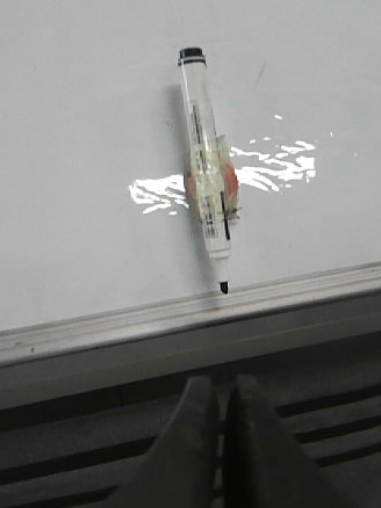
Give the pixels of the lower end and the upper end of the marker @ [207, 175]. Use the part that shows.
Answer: [224, 294] and [188, 47]
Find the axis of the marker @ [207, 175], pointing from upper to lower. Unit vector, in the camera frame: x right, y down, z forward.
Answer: (0.15, 0.98, 0.11)
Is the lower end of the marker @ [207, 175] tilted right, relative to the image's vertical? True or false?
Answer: True
